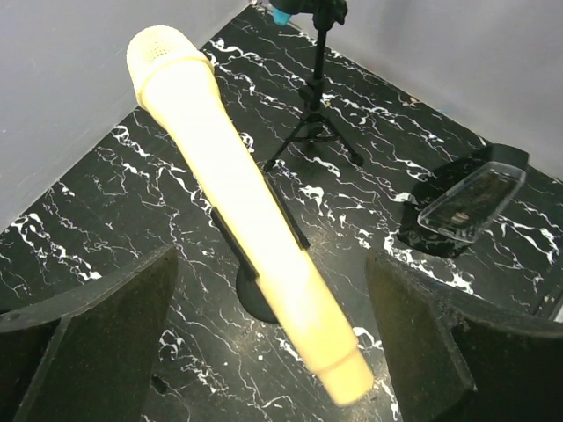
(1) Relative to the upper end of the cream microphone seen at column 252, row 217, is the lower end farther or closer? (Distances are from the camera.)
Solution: Closer.
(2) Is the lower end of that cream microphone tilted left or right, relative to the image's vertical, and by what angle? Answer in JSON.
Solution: {"direction": "right", "degrees": 31}
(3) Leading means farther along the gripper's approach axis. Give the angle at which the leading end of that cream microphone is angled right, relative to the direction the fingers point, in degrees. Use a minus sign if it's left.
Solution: -35
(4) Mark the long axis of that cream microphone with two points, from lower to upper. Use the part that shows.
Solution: column 359, row 398 and column 142, row 30
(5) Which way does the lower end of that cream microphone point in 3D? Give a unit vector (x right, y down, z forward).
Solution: [0.51, 0.85, -0.14]
